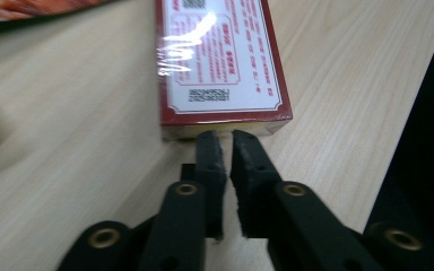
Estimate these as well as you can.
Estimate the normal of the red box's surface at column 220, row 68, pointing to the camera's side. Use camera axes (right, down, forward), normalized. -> x=0.18, y=-0.28, z=-0.94
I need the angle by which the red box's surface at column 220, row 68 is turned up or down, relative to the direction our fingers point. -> up by 34°
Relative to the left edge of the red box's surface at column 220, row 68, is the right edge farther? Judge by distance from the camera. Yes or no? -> yes
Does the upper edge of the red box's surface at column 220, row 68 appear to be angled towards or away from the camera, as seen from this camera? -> away from the camera
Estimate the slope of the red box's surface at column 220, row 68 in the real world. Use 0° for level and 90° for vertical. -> 1°
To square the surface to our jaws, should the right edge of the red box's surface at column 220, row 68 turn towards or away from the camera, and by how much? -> turn it towards the camera by 7°
